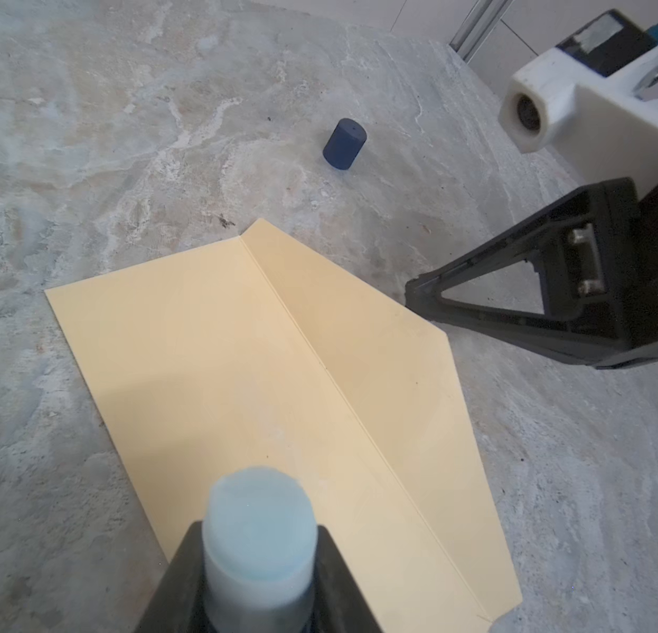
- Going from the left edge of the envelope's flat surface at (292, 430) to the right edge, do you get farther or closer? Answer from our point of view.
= farther
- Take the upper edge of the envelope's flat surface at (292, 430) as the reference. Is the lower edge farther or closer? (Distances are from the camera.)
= closer
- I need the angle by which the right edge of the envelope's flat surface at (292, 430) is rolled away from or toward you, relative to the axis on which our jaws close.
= 18° away
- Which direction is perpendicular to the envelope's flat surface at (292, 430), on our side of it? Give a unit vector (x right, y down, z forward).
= (0.49, -0.50, -0.71)
